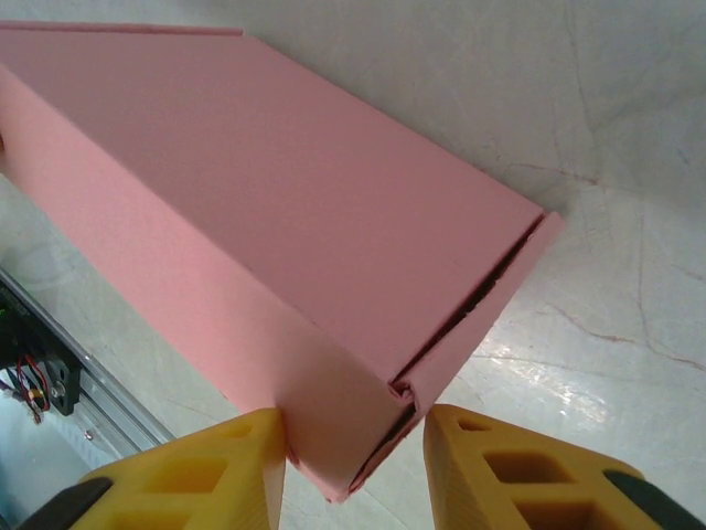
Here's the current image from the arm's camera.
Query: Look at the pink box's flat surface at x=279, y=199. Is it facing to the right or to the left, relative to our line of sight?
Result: right
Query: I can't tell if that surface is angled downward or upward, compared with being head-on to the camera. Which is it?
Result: up
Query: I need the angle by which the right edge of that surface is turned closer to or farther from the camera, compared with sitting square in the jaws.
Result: 18 degrees farther
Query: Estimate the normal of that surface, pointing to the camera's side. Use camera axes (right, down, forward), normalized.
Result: (0.29, -0.72, -0.63)
